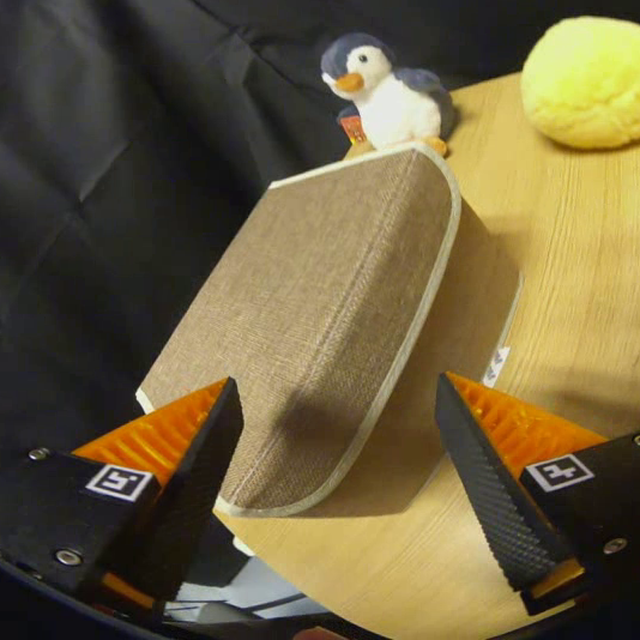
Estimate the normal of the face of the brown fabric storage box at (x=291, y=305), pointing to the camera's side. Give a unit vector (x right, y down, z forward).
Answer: (-0.67, -0.40, -0.62)
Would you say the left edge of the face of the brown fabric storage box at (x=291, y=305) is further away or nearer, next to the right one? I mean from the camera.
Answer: Further away
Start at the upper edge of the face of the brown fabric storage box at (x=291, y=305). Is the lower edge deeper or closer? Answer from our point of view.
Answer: Closer
